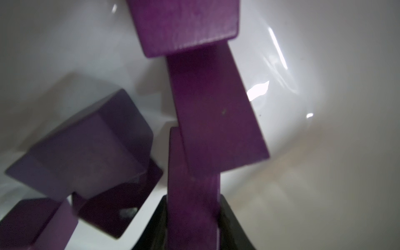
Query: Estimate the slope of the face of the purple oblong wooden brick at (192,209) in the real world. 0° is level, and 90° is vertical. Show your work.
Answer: Normal (right, down, forward): [0.04, -0.06, -1.00]
Up: [0.15, 0.47, -0.87]
Result: 32°
